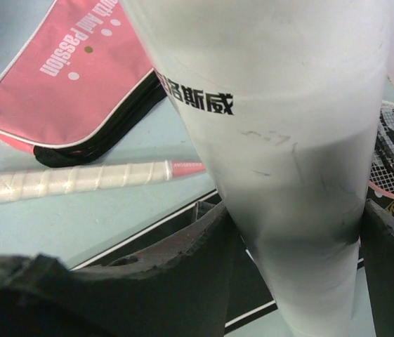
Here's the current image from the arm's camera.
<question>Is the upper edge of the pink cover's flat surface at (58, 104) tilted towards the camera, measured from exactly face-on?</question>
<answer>No.</answer>
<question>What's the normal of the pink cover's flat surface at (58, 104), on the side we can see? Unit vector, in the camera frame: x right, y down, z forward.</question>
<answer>x=0.16, y=-0.44, z=-0.88</answer>
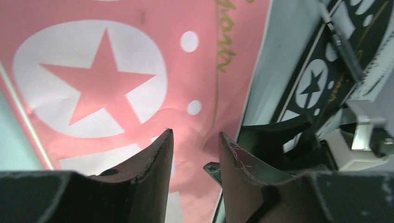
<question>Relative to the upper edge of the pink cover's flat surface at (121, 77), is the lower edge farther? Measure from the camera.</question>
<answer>Yes.</answer>
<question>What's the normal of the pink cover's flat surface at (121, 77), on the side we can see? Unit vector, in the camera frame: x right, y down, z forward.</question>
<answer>x=0.43, y=0.39, z=-0.82</answer>
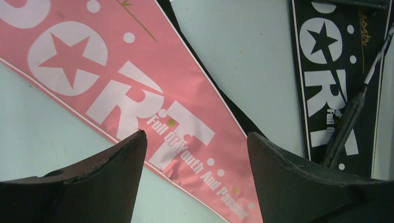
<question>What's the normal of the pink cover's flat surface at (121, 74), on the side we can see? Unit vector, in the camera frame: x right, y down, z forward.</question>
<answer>x=0.20, y=0.03, z=-0.98</answer>
